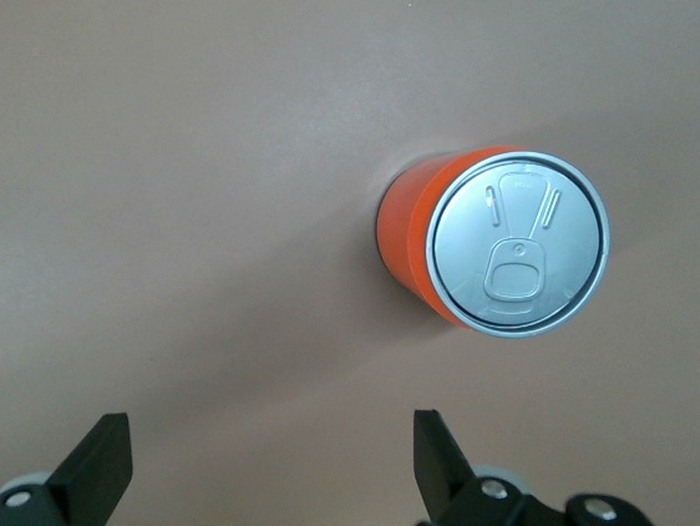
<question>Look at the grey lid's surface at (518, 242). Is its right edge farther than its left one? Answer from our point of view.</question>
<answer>Yes.</answer>
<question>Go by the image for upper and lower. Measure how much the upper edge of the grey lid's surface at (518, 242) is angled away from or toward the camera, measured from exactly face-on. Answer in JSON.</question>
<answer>{"direction": "toward", "degrees": 8}</answer>
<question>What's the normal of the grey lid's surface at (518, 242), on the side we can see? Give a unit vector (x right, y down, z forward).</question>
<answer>x=0.10, y=0.17, z=-0.98</answer>
